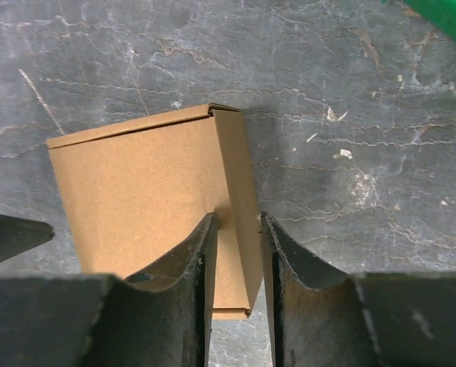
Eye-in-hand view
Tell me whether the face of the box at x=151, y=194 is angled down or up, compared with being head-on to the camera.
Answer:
Down
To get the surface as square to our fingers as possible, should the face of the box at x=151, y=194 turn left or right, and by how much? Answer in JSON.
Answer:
{"turn": "right", "degrees": 17}
